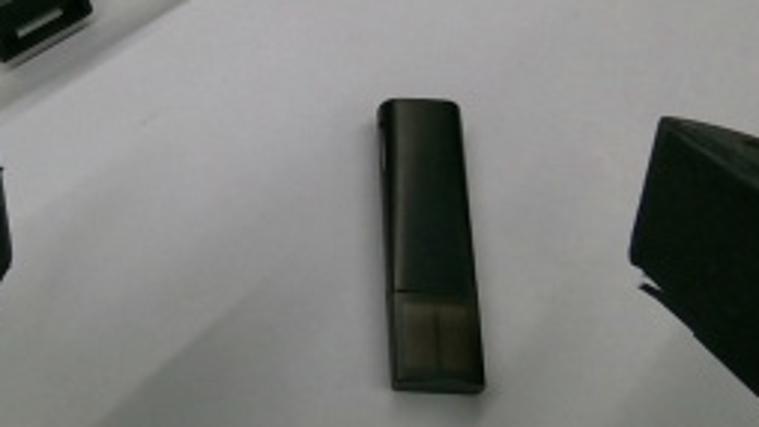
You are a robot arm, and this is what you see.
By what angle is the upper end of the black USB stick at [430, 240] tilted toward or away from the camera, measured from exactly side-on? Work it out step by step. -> Ends: upper [424, 97]; lower [436, 392]
Axis, lower to upper (right, down, forward): x=0.01, y=-0.89, z=0.46
Result: 26 degrees away
